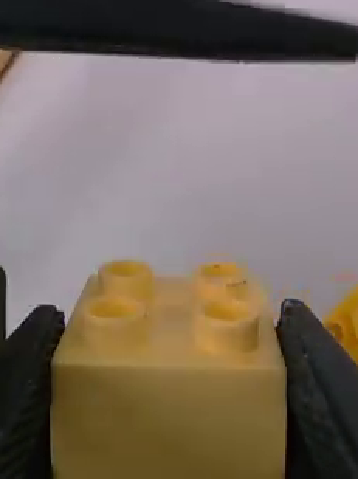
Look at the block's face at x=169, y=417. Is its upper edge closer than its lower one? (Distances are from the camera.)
yes

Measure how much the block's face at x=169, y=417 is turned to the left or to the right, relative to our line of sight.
left by 2°

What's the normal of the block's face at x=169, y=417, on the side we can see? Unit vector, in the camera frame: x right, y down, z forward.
[-0.01, 0.32, -0.95]

